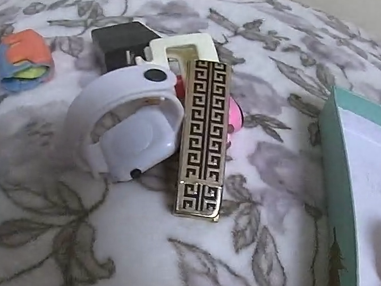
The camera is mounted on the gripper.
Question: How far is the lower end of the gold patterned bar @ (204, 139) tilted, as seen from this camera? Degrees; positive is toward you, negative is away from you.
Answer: 18

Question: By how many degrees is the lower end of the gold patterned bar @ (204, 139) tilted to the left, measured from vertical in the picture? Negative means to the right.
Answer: 4

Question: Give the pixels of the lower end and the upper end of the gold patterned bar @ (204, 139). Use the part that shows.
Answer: (197, 218) and (208, 60)

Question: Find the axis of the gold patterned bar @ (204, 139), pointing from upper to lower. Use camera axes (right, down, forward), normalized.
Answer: (-0.08, 0.96, -0.28)

